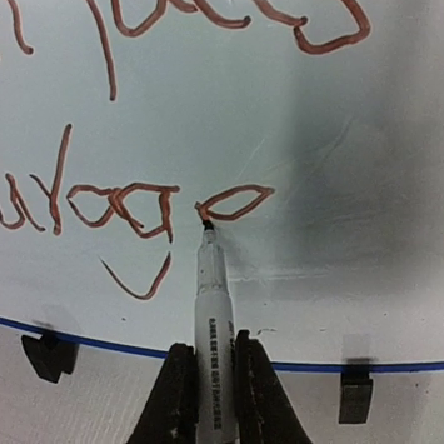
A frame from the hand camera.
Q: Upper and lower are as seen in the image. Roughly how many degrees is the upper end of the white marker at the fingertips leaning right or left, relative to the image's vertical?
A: left by 2°
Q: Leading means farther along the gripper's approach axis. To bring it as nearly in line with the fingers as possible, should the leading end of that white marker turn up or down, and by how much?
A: turn it up by 5°
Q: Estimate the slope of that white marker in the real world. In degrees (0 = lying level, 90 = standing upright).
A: 37°
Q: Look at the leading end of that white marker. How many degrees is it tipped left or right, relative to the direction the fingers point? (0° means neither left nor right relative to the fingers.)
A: left by 1°
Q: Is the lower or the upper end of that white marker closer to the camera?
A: the lower end
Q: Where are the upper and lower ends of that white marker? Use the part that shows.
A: [210, 221] and [218, 443]
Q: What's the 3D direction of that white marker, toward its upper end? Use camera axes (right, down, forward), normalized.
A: x=-0.04, y=-0.53, z=0.85
